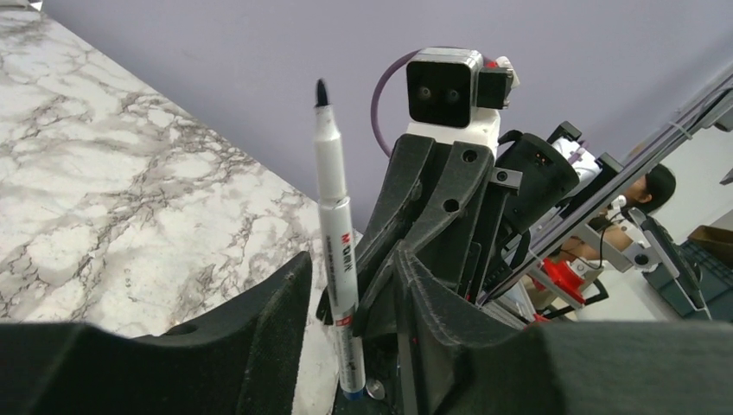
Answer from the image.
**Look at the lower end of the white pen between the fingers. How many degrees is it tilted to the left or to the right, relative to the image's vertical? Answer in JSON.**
{"direction": "right", "degrees": 5}

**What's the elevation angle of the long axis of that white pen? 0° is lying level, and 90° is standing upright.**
51°

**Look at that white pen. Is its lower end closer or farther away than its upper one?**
farther away

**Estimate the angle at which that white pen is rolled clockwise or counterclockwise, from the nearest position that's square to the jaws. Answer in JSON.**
{"direction": "CCW", "degrees": 3}

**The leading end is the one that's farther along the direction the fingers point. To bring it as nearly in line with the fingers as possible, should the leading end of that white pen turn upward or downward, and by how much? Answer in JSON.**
{"turn": "down", "degrees": 69}

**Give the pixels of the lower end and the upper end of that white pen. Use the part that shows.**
(x=352, y=400) and (x=322, y=79)

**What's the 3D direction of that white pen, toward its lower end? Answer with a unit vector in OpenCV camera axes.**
x=0.04, y=0.88, z=0.48

